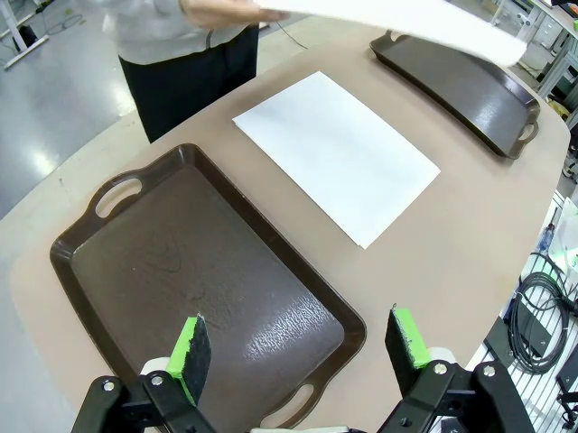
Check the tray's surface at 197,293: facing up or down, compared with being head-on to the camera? Up
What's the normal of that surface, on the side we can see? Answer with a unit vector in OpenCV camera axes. (0.07, -0.41, -0.91)
